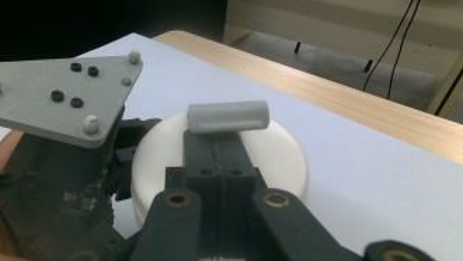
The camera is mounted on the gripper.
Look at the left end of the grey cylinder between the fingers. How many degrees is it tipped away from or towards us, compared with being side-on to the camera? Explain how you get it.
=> Ends: left (188, 121); right (269, 117)
Axis, right to left (right, down, forward): (-1.00, 0.05, 0.08)
Result: 5° away from us.
